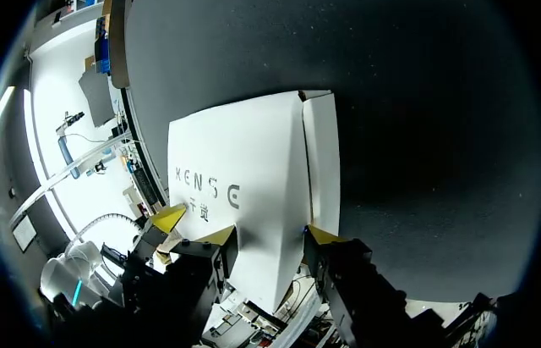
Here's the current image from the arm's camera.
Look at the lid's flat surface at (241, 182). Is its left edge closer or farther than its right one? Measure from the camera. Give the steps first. Normal (right, down, forward): (-0.62, 0.13, -0.78)
Result: farther
